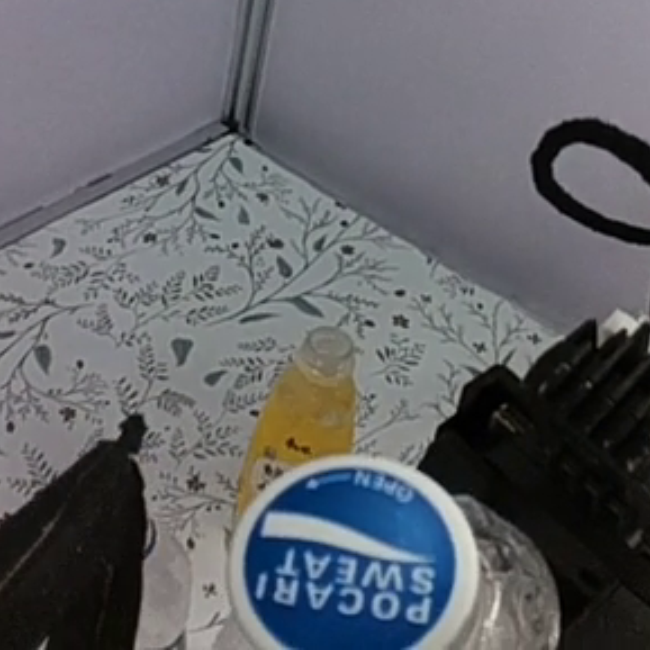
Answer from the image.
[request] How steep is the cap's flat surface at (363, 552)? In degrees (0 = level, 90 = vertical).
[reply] 22°
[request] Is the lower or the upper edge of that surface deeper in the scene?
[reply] the upper edge
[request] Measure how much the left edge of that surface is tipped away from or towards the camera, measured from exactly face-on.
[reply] 5° away from the camera
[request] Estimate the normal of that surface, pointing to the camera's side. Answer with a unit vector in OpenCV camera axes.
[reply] [-0.12, -0.48, -0.87]
